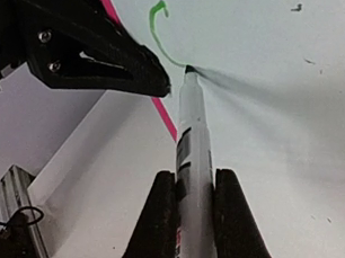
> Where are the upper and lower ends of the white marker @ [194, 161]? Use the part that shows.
[192, 65] and [196, 257]
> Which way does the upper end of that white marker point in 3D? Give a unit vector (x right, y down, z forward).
x=0.03, y=-0.63, z=0.78
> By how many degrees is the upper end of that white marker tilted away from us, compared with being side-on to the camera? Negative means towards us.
50
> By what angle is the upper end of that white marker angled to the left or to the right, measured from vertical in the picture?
to the left by 1°
